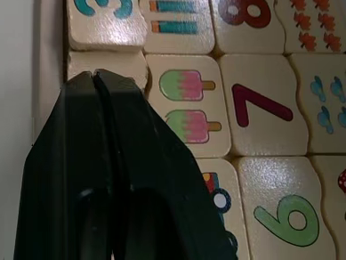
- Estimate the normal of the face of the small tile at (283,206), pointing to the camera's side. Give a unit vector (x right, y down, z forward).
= x=0.40, y=-0.08, z=-0.91
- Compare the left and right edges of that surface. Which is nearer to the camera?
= left
